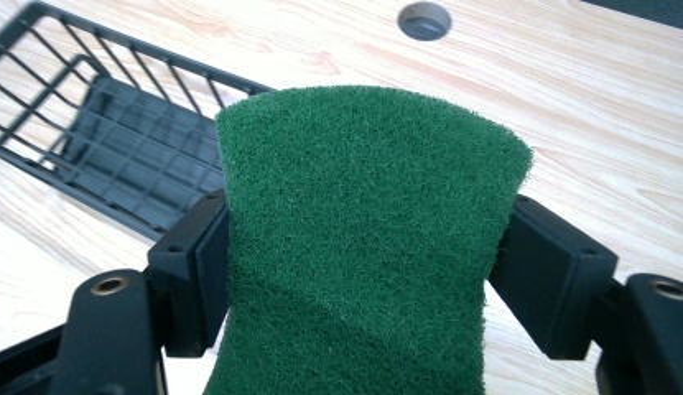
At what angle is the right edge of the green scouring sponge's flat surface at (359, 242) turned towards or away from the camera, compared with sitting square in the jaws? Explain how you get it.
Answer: Normal (right, down, forward): x=0.01, y=0.00, z=-1.00
Line between the fingertips: x=1.00, y=0.01, z=0.03
Result: 1° towards the camera.
